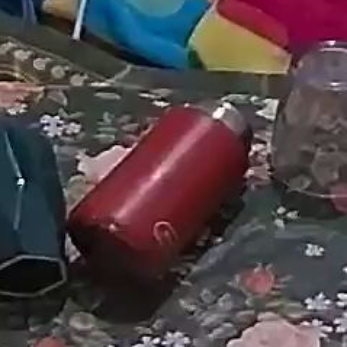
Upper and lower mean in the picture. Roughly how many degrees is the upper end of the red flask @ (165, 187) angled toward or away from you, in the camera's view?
away from me by 33°

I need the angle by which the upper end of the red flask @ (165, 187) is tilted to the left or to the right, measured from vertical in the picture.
to the right by 38°

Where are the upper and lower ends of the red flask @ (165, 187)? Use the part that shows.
(230, 102) and (99, 271)

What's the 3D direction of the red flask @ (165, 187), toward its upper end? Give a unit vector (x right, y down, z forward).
x=0.49, y=-0.67, z=0.55

